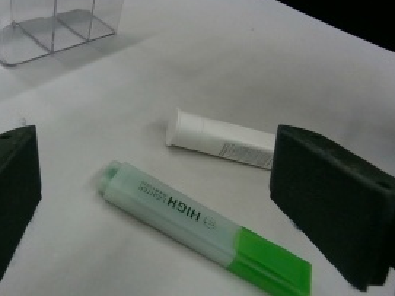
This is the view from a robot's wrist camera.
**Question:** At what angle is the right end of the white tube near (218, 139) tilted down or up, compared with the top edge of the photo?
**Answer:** 13 degrees down

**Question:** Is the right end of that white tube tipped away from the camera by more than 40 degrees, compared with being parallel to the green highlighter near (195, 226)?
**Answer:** no

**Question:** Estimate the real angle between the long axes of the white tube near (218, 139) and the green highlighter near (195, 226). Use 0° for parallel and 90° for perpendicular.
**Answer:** 23 degrees

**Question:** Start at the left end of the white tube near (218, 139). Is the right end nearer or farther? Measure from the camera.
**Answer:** farther

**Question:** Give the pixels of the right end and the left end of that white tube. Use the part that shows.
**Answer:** (275, 152) and (167, 126)

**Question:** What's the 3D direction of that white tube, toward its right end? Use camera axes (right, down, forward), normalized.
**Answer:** (0.92, 0.21, 0.33)

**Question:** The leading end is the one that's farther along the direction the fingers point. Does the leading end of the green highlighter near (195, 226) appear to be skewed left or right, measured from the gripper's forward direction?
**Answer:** left

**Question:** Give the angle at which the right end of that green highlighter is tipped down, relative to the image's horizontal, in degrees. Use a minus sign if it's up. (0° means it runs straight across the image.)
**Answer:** 30

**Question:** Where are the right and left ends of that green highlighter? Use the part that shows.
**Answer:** (310, 291) and (103, 173)

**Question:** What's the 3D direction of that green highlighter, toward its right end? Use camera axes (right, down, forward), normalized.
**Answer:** (0.89, 0.46, 0.01)

